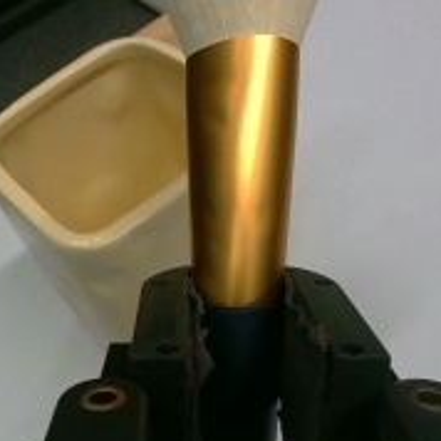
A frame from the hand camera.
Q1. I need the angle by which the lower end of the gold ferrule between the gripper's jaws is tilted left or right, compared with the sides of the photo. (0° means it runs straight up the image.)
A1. left by 2°

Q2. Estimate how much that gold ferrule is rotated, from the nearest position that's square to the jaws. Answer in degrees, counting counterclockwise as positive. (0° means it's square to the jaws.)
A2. -1

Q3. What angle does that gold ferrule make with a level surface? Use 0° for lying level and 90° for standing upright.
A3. 45°

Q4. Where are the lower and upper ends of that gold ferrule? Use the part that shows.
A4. (x=236, y=306) and (x=246, y=36)

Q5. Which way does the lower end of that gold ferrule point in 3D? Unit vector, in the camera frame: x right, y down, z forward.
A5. [-0.03, 0.99, 0.10]

